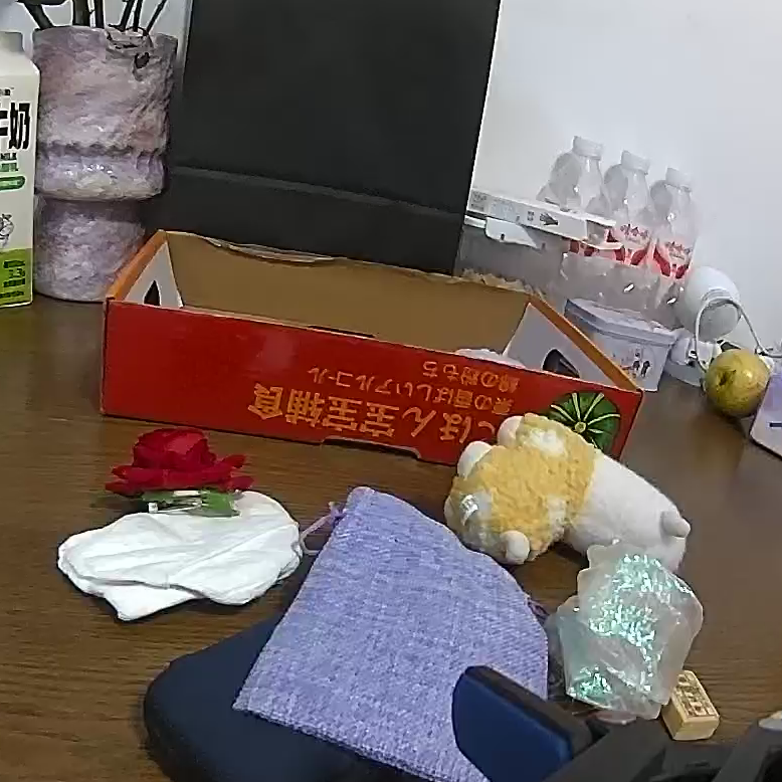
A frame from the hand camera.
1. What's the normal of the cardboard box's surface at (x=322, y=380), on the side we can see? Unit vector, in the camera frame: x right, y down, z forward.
(0.13, 0.41, -0.90)
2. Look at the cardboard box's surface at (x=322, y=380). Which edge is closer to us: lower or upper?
upper
